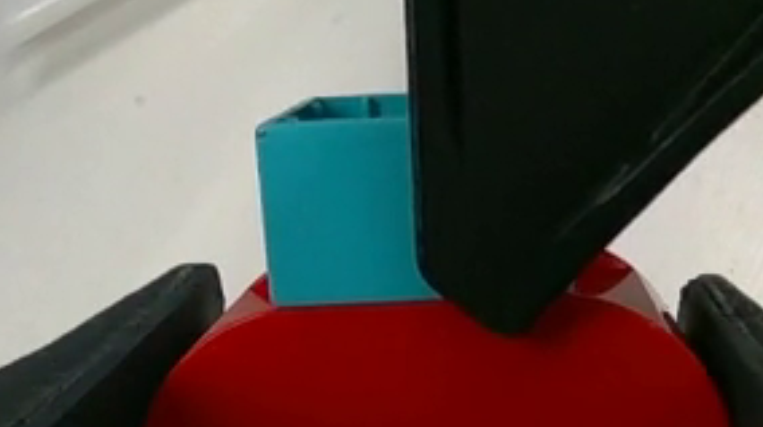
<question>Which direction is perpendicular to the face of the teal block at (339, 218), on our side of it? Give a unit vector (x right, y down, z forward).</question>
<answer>(-0.14, 0.21, -0.97)</answer>
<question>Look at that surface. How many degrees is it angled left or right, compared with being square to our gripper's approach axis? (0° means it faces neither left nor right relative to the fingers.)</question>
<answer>4 degrees left</answer>
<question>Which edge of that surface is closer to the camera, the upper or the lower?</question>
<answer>the upper edge</answer>
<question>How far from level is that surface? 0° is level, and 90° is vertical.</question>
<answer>37 degrees</answer>
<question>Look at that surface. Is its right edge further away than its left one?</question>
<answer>no</answer>
